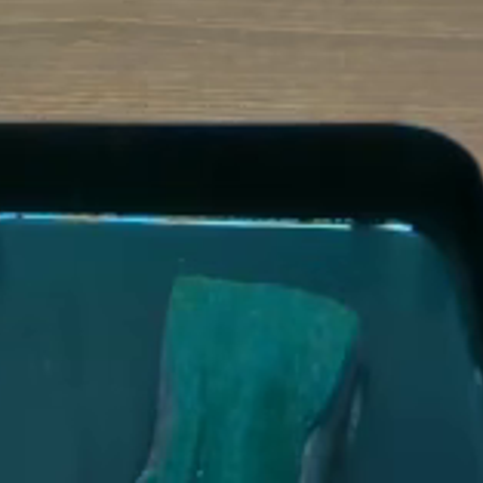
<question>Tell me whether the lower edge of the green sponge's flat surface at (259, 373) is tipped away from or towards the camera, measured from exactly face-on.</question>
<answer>towards</answer>
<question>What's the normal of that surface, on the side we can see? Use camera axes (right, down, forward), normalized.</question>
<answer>x=-0.01, y=-0.73, z=-0.68</answer>
